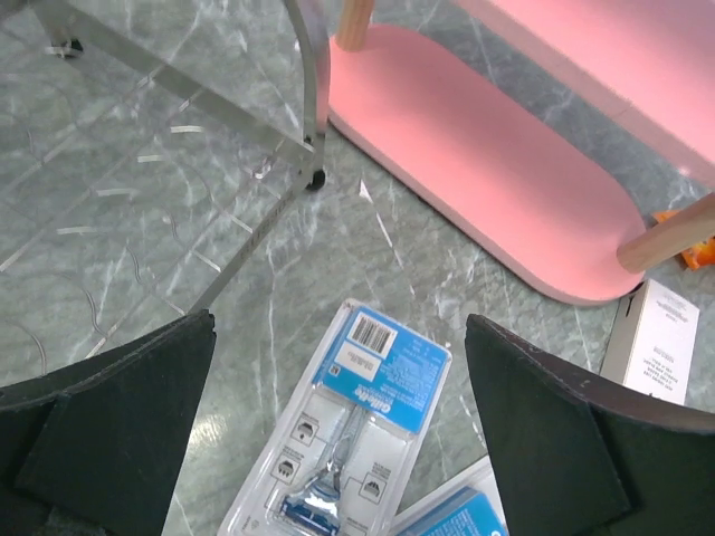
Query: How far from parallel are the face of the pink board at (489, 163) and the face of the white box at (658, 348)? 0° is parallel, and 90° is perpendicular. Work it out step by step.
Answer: Normal (right, down, forward): (0.24, -0.41, -0.88)
Other normal: (0.23, -0.42, -0.88)
Result: 1°.
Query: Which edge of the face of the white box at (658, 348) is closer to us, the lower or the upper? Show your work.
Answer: Normal (right, down, forward): (0.23, -0.42, -0.88)
Result: The lower edge.
